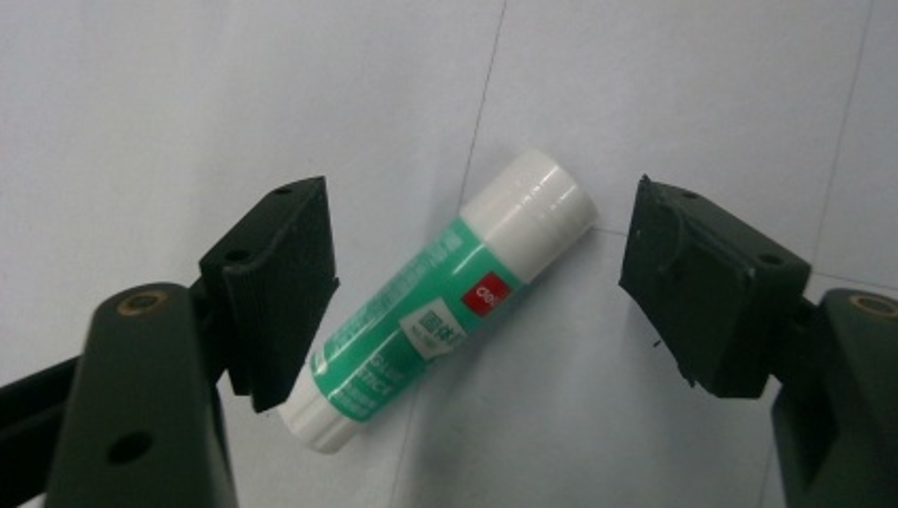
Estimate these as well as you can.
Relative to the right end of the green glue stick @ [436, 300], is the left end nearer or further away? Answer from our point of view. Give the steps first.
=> Ends: left [294, 434]; right [567, 173]
Axis, right to left (right, down, forward): x=-0.71, y=0.69, z=0.12
Result: Further away.
